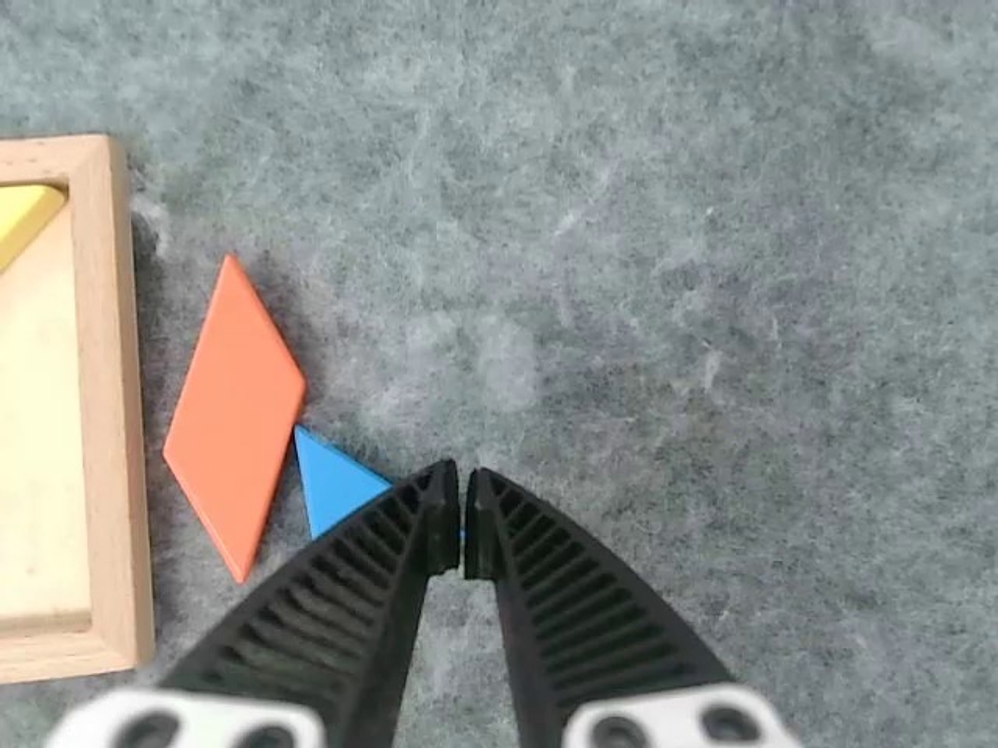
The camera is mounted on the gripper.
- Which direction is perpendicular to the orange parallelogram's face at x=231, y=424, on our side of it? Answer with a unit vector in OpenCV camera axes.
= x=0.15, y=-0.02, z=-0.99
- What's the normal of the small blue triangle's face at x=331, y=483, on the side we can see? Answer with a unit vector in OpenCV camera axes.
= x=0.03, y=-0.11, z=-0.99
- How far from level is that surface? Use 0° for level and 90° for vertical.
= 3 degrees.
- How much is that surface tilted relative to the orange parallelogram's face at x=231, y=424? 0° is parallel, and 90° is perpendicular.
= 9 degrees.
